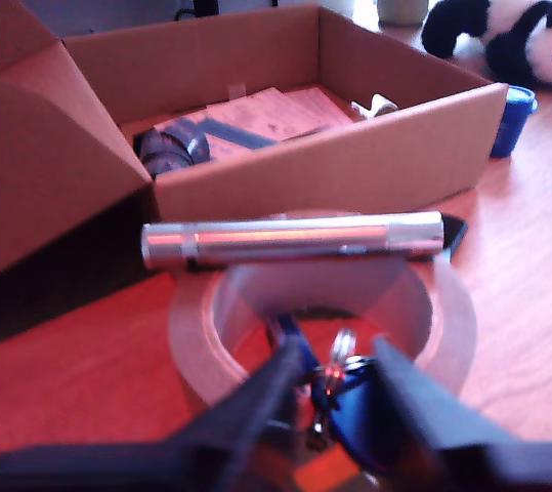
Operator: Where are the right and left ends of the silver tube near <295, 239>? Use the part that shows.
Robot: <443, 229> and <141, 249>
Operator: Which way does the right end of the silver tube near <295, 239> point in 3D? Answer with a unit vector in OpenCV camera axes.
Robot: x=1.00, y=-0.07, z=0.01
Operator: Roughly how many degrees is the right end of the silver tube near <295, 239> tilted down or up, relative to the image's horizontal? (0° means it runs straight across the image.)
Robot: up by 4 deg
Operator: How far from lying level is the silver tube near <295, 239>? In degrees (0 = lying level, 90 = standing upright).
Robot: 1 deg
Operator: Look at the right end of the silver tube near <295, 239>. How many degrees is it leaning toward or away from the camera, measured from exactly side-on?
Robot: away by 3 deg
